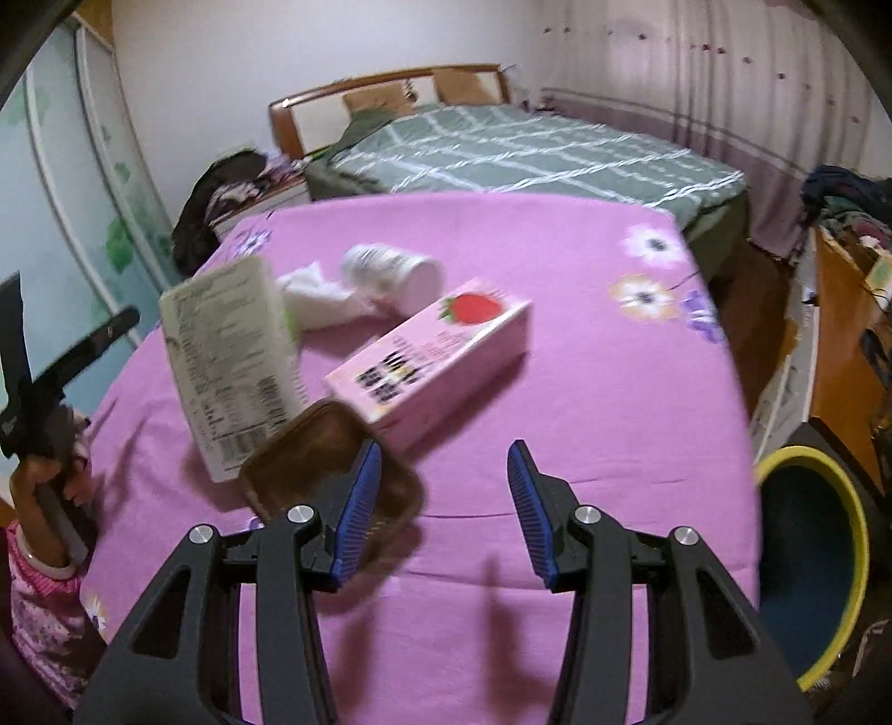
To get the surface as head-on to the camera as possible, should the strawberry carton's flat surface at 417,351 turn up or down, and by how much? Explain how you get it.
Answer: Normal (right, down, forward): x=-0.13, y=-0.67, z=-0.73
Result: Turn it 45 degrees down
